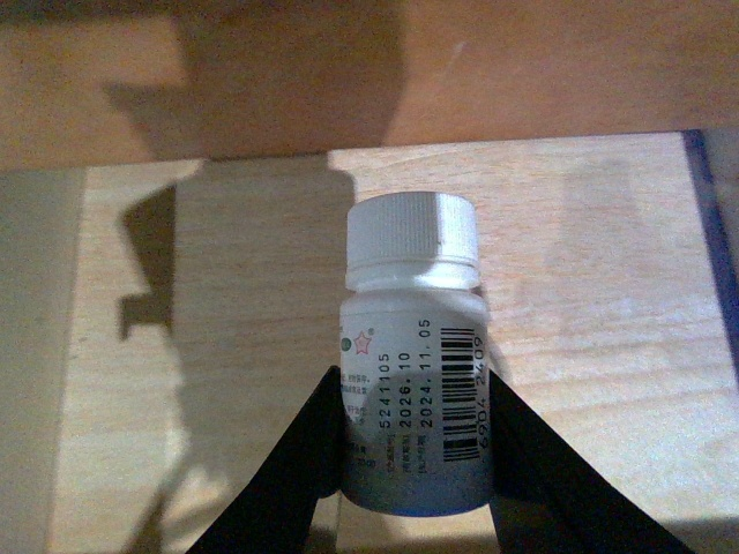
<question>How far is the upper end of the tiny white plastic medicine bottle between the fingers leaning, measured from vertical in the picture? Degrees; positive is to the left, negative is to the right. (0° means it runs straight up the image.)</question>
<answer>1</answer>
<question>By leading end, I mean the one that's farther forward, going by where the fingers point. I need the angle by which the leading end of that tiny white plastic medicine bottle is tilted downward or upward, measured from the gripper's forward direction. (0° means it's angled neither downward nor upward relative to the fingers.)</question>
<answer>up by 47 degrees</answer>
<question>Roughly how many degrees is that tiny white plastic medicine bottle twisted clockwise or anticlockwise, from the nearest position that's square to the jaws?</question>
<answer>anticlockwise by 1 degree</answer>
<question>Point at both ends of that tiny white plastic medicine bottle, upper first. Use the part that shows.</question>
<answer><410, 192> and <417, 515></answer>
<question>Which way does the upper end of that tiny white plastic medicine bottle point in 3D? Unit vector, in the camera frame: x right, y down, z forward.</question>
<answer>[0.00, -0.97, 0.23]</answer>
